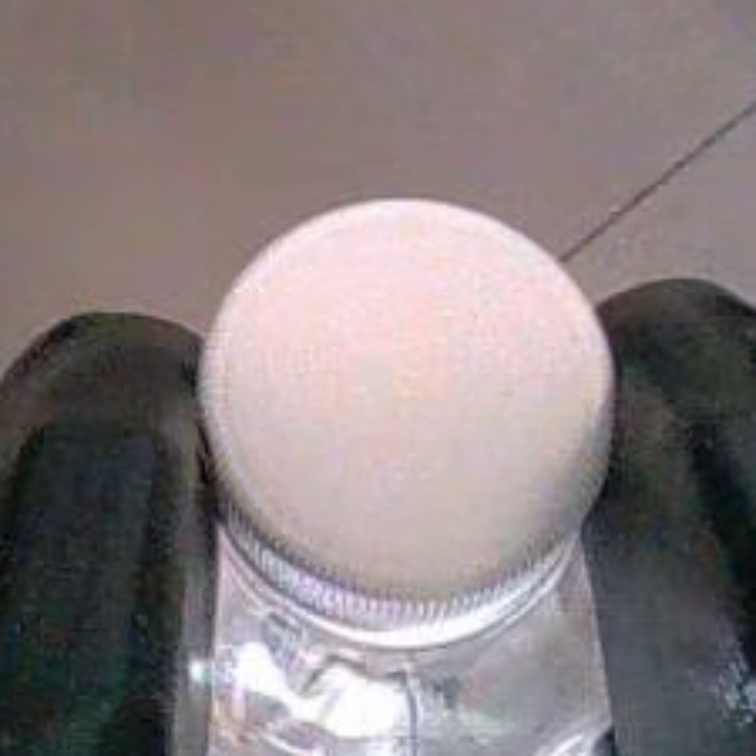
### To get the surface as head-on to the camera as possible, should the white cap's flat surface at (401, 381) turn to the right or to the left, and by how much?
0 degrees.

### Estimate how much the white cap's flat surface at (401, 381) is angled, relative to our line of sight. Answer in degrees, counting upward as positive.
24

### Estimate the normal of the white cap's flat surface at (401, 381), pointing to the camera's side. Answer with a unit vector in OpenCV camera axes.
(-0.01, -0.41, -0.91)

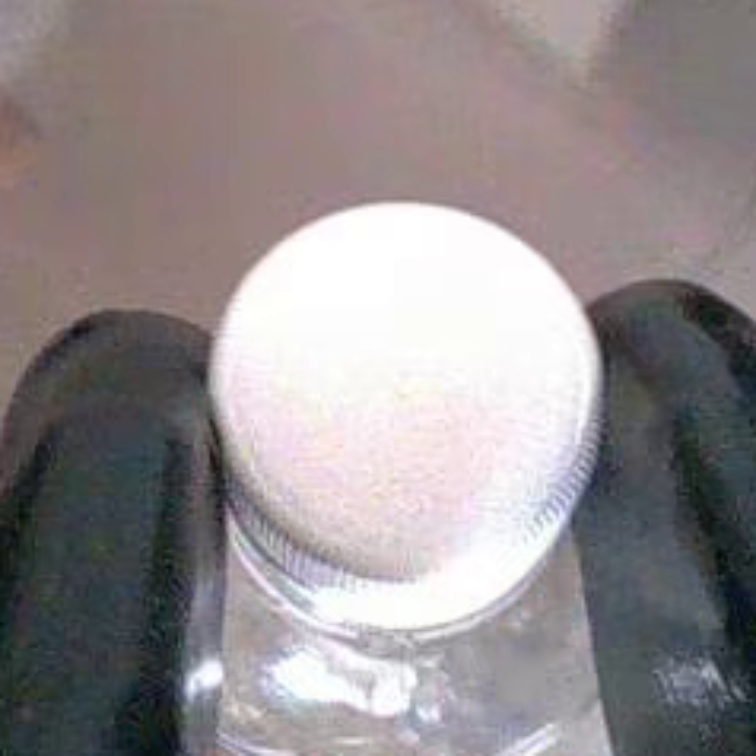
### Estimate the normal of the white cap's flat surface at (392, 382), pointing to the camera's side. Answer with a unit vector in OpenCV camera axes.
(0.06, -0.23, -0.97)

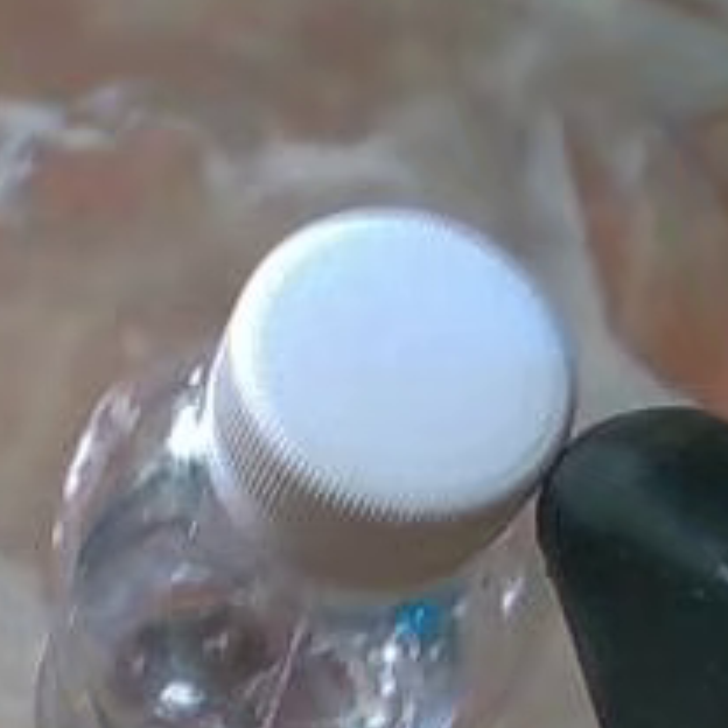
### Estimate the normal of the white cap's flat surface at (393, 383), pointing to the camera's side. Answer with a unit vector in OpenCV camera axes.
(0.23, -0.45, -0.86)

